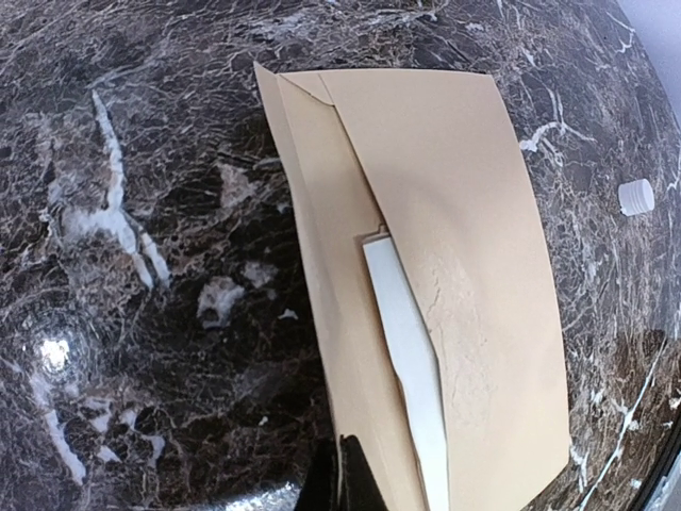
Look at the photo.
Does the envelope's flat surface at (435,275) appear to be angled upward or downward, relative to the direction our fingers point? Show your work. Normal (right, down, forward): [0.41, -0.11, -0.91]
Fingers: [-0.02, -0.40, 0.92]
Result: up
